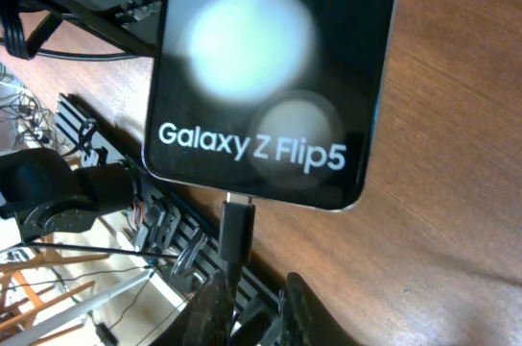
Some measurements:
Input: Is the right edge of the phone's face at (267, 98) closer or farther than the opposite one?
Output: closer
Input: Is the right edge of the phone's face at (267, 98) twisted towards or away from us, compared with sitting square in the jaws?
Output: towards
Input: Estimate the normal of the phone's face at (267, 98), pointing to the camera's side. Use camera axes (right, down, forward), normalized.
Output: (-0.26, 0.02, -0.96)
